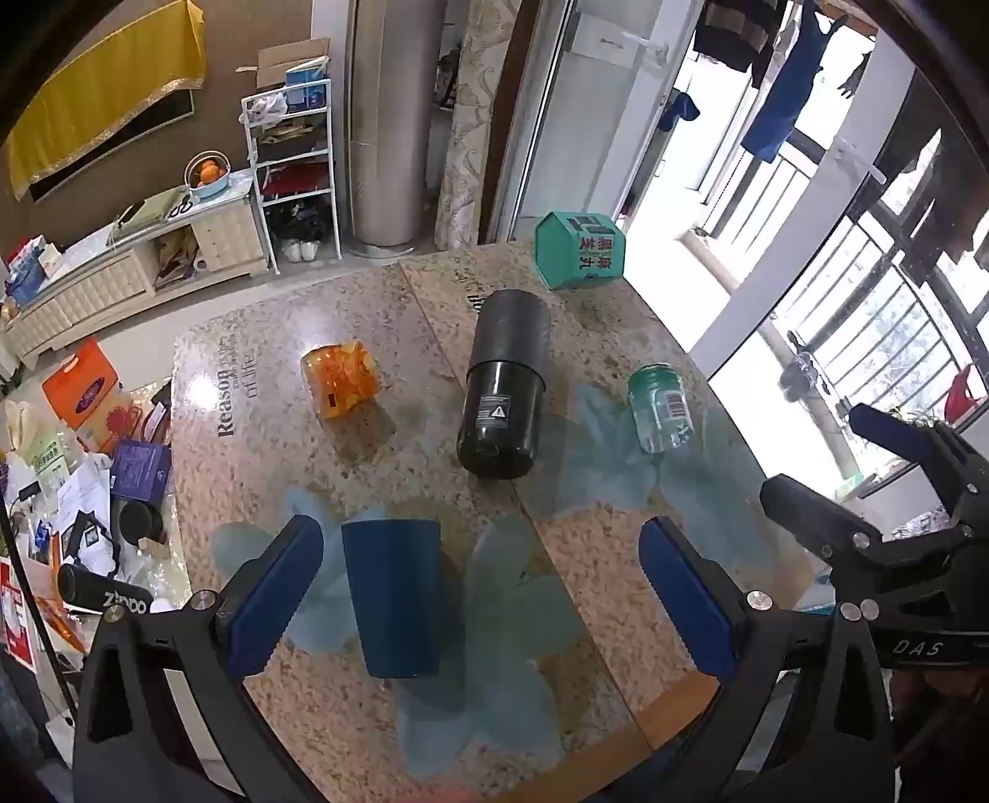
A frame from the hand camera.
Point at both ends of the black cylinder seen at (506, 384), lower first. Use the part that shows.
(488, 479) and (522, 289)
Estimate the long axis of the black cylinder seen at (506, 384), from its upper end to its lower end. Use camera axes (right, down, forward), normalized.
[-0.17, 0.87, -0.46]
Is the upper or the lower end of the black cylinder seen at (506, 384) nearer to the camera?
Lower
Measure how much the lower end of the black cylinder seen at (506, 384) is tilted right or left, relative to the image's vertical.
10° left
